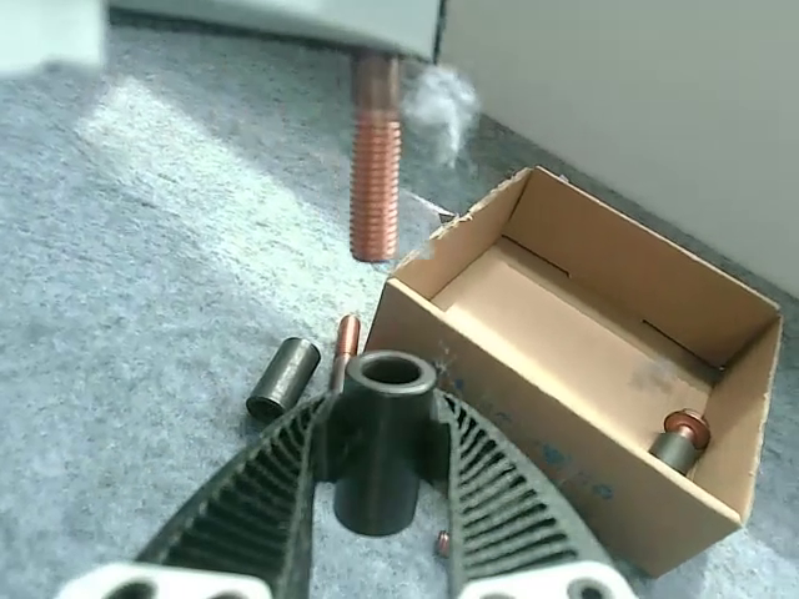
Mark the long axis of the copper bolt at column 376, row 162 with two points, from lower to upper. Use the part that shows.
column 373, row 261 and column 378, row 53
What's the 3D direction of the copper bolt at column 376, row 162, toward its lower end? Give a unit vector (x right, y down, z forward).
(-0.03, 1.00, 0.09)
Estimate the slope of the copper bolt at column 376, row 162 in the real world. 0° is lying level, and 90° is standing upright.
50°.
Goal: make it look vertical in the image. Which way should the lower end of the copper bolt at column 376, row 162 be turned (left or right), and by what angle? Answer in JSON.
{"turn": "right", "degrees": 2}
